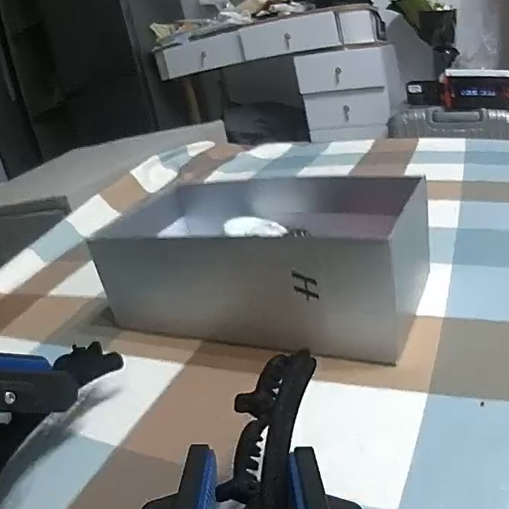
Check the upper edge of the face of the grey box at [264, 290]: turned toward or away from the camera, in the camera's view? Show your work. Normal (right, down, forward): (-0.42, 0.42, -0.81)
Result: Toward
